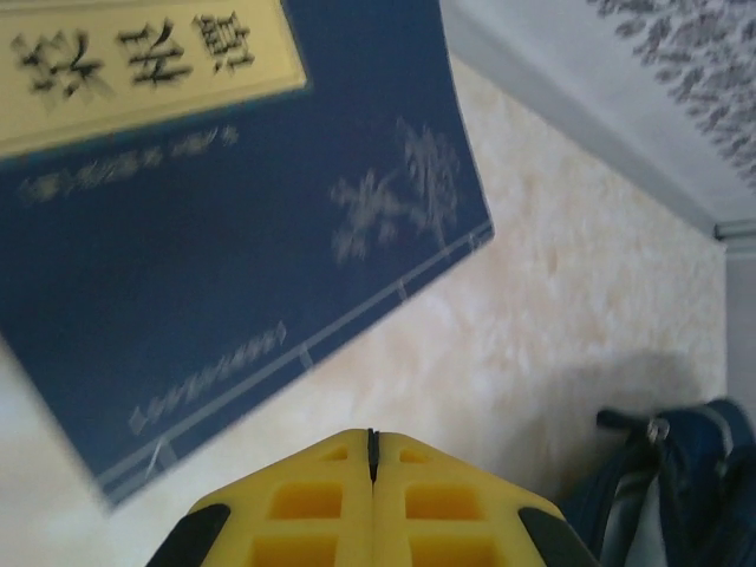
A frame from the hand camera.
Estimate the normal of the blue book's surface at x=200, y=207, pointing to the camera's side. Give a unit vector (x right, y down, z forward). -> (0.64, -0.07, -0.77)
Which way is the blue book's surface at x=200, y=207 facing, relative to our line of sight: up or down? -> Up
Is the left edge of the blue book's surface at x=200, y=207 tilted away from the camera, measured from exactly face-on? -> No
